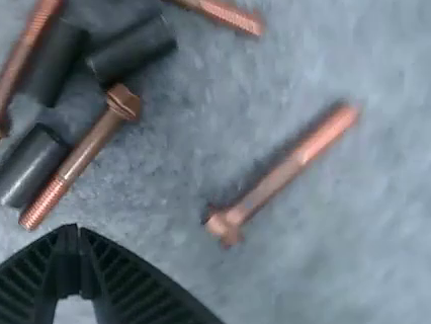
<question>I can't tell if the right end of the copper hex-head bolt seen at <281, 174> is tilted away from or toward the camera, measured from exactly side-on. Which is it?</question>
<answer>away</answer>
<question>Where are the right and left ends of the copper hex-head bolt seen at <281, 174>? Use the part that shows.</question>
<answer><355, 107> and <214, 236></answer>
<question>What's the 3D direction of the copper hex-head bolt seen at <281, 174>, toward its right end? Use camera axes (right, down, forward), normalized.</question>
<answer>[0.72, -0.69, 0.11]</answer>
